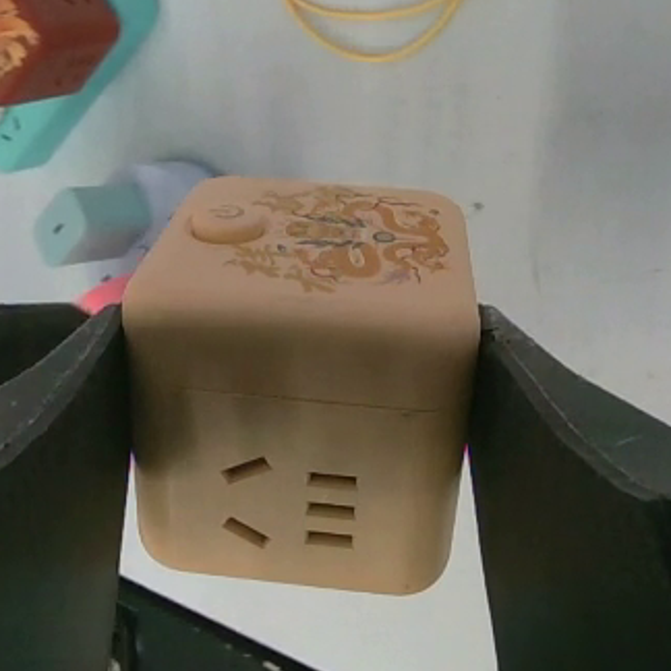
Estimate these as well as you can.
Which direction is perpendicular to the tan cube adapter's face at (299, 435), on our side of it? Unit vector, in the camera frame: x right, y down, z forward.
[-0.10, 0.50, -0.86]
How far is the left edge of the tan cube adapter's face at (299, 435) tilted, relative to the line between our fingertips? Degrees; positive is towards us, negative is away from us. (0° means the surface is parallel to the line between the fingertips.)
-7
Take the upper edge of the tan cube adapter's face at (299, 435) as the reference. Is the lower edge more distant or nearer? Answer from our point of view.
more distant
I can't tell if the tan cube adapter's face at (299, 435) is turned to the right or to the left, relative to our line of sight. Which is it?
to the left
